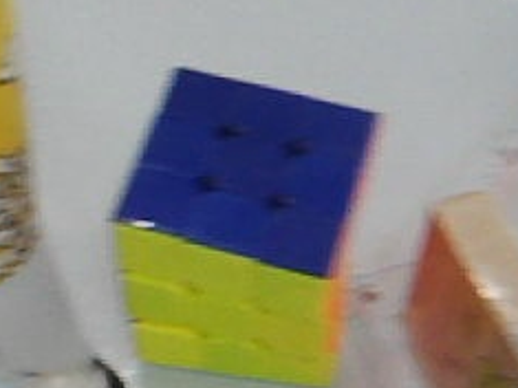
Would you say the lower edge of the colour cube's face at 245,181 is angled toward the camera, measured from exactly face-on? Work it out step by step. Normal (right, down, forward): x=0.09, y=-0.65, z=-0.75
Result: Yes
